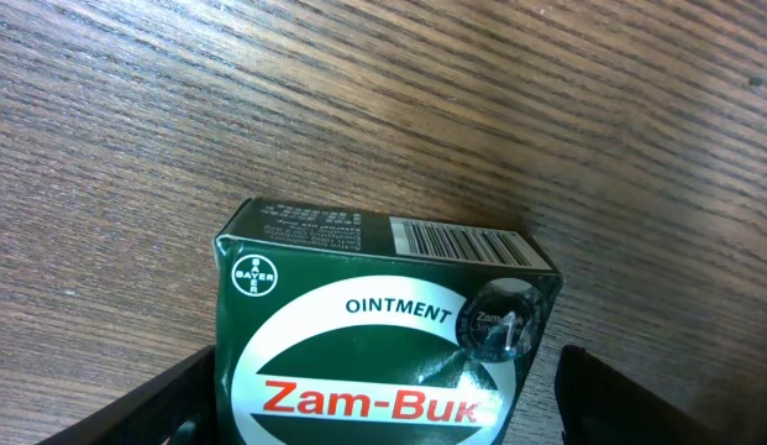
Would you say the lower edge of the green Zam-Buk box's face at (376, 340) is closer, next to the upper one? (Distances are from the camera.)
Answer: No.
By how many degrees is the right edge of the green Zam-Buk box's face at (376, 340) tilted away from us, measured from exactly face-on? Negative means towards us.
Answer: 1
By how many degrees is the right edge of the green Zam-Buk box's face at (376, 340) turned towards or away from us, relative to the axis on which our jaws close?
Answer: Away from us by 4°.
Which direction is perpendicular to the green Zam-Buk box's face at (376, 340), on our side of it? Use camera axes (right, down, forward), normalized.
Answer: [0.04, 0.23, -0.97]
